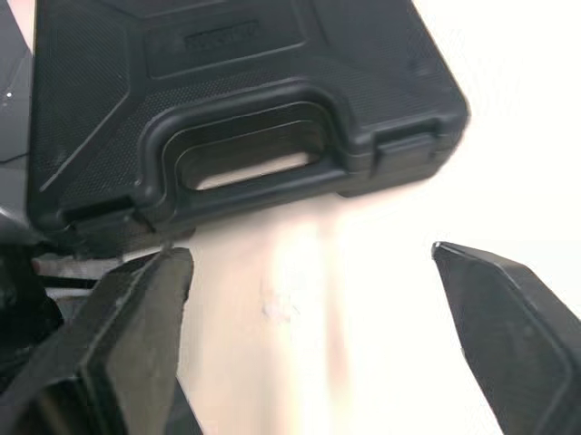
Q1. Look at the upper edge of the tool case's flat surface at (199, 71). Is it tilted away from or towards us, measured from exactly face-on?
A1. Away.

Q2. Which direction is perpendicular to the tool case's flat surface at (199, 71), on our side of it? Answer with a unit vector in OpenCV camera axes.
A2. [-0.06, -0.36, -0.93]

